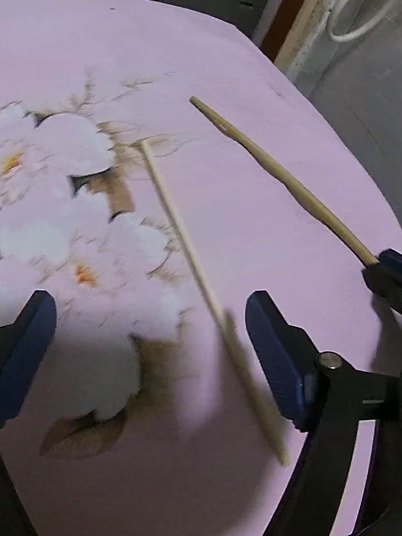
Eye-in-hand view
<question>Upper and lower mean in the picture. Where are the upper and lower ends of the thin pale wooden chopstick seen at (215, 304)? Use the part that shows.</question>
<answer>(138, 142) and (284, 465)</answer>
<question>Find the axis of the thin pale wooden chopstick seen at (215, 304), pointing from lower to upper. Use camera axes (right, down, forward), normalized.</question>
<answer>(-0.41, -0.87, 0.26)</answer>
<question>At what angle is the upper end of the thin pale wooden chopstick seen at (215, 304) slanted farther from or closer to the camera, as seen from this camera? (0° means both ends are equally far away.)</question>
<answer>farther by 11 degrees</answer>
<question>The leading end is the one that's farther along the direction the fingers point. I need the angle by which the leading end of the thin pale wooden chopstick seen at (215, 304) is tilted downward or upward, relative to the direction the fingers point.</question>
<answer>up by 44 degrees</answer>
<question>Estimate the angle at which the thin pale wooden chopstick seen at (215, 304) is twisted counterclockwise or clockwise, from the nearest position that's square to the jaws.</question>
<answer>CCW by 28 degrees</answer>
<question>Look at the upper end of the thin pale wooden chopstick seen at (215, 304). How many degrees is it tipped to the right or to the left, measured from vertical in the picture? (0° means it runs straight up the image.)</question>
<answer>left by 24 degrees</answer>
